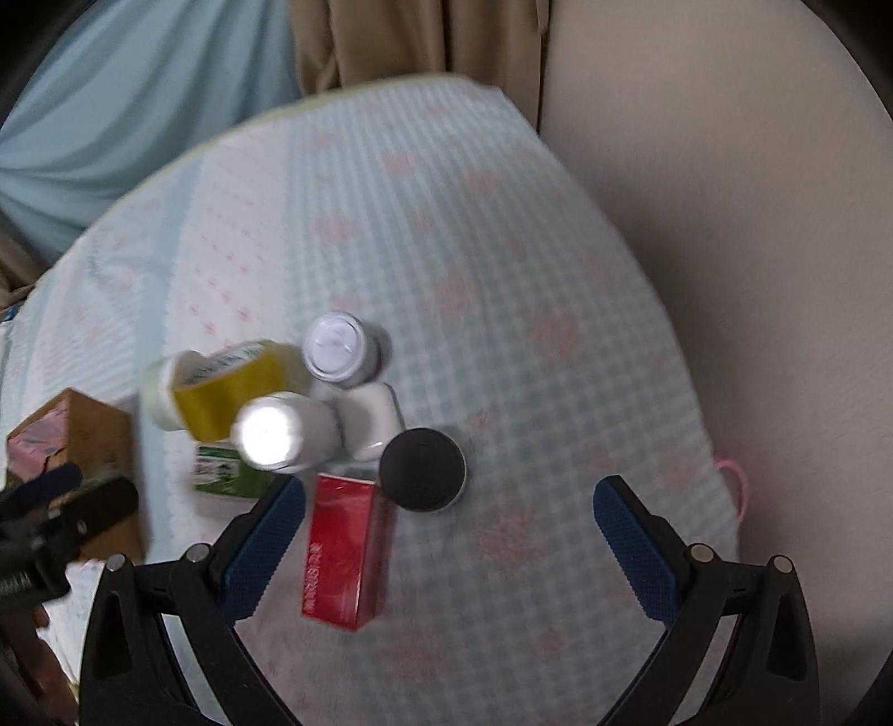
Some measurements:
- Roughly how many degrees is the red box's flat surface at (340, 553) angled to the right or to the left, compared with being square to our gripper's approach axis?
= Right by 2°.
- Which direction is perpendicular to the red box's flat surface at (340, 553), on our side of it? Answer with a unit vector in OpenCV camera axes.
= x=0.04, y=-0.37, z=-0.93
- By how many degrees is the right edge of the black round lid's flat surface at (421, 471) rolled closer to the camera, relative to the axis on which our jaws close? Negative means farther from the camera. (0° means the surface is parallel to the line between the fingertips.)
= -1
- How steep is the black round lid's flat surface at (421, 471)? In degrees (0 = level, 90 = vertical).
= 3°.
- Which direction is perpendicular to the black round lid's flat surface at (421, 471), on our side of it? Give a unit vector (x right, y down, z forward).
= x=0.02, y=-0.37, z=-0.93
